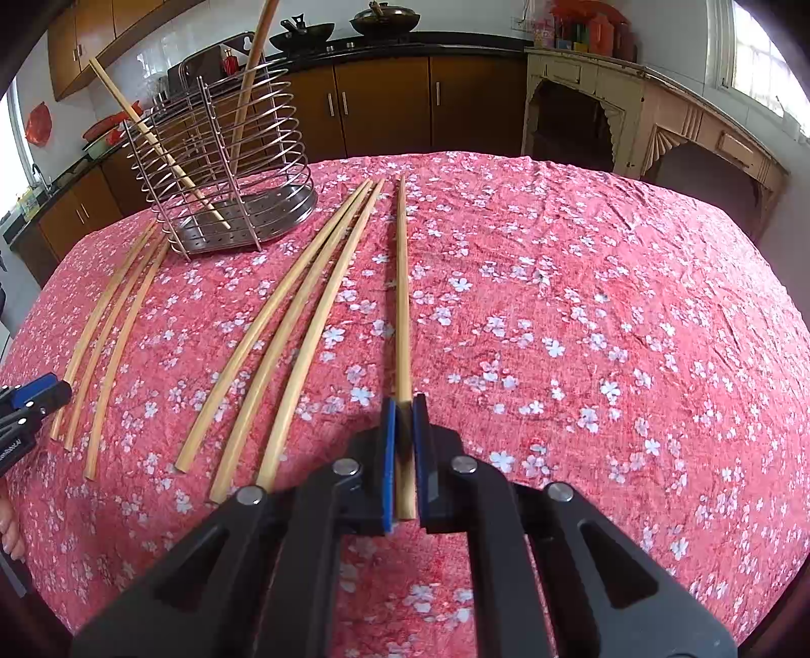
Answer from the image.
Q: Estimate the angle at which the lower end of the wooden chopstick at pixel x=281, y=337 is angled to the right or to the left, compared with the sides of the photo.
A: To the left by 26 deg.
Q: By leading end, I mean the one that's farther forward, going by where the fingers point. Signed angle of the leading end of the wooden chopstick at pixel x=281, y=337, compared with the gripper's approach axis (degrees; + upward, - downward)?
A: 38
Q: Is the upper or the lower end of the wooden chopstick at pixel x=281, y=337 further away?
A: The upper end.
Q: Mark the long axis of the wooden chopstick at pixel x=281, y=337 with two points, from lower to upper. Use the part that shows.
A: x=214, y=502 and x=371, y=182
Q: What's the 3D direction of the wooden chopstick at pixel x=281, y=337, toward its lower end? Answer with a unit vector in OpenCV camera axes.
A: (-0.19, 0.78, -0.60)
